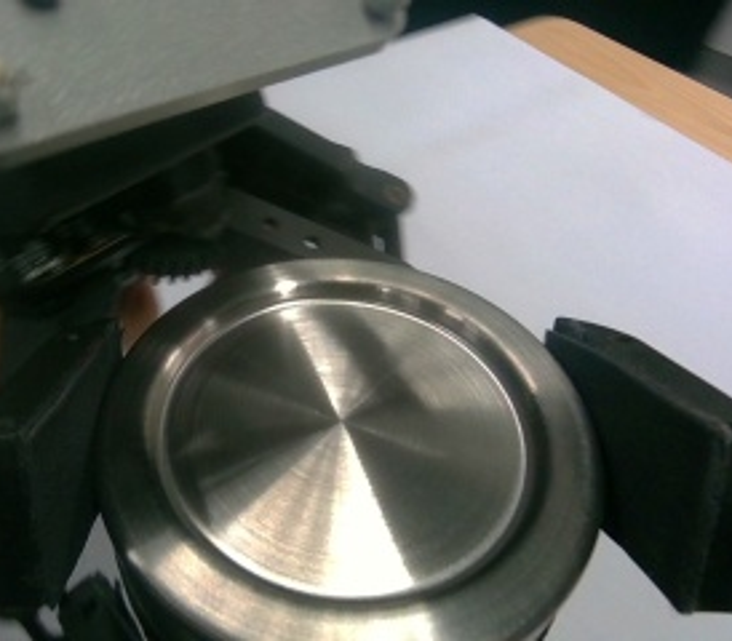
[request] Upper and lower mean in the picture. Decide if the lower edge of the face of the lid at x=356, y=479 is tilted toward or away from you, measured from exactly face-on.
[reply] toward me
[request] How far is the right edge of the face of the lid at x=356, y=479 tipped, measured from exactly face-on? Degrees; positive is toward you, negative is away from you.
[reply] -8
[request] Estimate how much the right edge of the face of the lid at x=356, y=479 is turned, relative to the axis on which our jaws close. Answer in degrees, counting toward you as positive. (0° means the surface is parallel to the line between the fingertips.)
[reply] -1
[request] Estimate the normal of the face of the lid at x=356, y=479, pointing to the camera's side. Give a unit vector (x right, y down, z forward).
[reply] (0.14, -0.57, -0.81)
